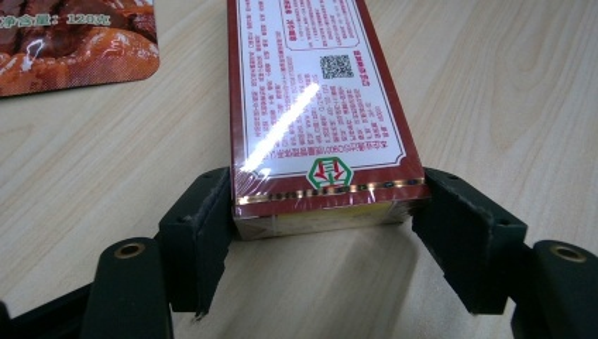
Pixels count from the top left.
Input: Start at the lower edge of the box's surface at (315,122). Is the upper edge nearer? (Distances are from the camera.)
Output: no
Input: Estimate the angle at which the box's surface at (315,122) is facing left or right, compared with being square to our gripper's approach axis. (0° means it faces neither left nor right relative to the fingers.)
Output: right by 2 degrees
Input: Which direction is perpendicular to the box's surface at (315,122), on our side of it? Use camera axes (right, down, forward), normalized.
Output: [0.03, -0.43, -0.90]
